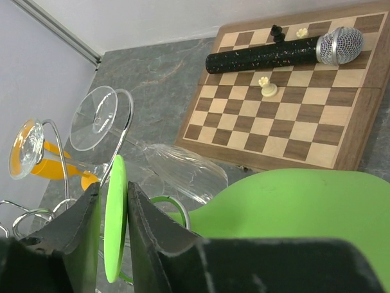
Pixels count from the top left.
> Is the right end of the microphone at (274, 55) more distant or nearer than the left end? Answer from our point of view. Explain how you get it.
Ends: right (363, 43); left (205, 65)
Axis, left to right (right, down, forward): x=0.79, y=0.11, z=-0.60
Result: Nearer
